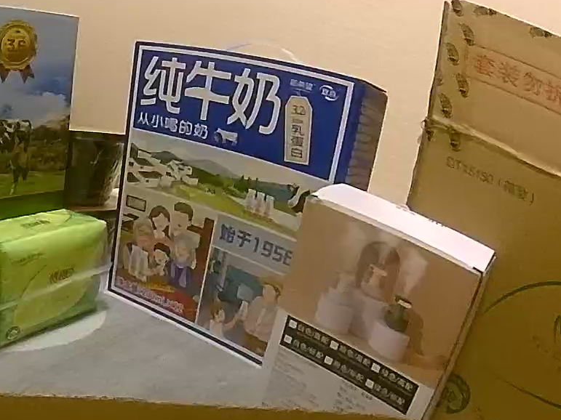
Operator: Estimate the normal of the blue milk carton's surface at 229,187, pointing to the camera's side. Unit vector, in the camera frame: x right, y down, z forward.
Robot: (-0.41, 0.07, -0.91)
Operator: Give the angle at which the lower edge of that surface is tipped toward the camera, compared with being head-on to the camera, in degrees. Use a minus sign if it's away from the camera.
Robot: -3
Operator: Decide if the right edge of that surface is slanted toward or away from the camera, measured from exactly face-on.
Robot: Toward.
